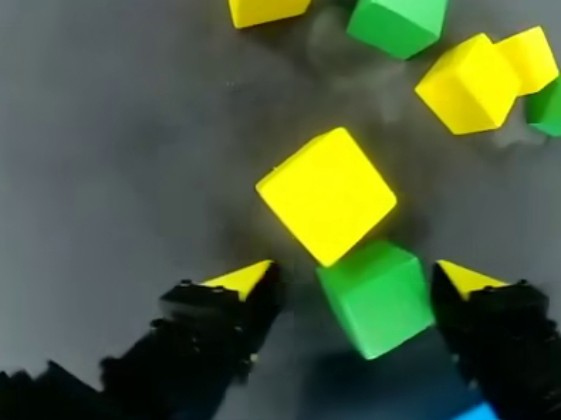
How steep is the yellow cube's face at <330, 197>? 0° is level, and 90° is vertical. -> 3°.
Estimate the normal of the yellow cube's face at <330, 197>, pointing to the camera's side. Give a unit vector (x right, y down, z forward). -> (0.05, 0.09, -0.99)
